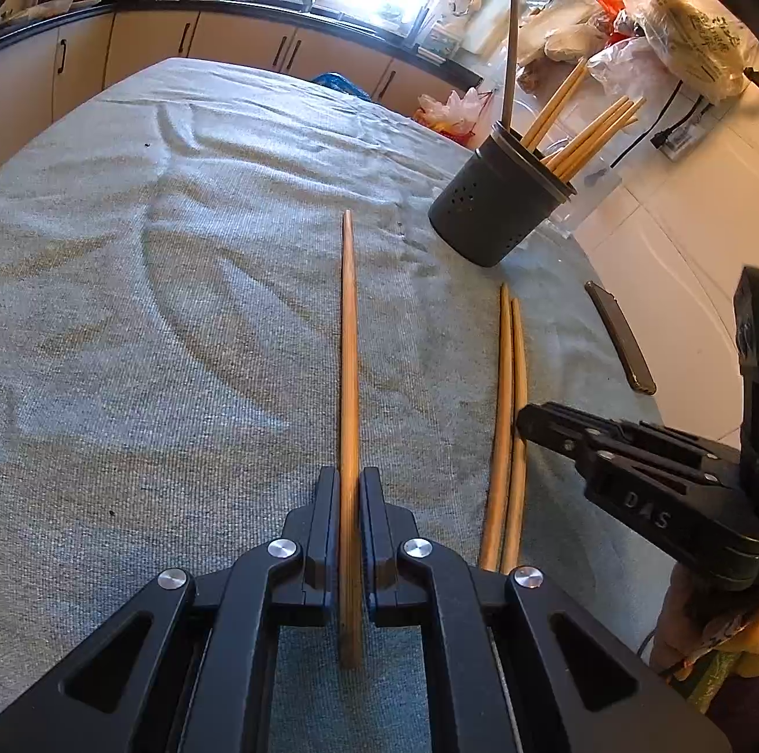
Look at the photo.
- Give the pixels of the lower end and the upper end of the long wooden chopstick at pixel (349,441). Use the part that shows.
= (350,669) and (348,210)
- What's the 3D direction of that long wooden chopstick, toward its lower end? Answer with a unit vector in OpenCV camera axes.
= [0.05, 0.84, -0.54]
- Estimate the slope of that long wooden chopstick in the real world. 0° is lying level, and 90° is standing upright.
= 2°
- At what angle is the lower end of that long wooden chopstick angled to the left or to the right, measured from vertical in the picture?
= 0°
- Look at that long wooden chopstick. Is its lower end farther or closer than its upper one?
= Closer
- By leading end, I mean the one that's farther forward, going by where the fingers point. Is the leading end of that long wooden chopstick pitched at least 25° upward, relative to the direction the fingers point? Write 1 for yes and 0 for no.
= 1
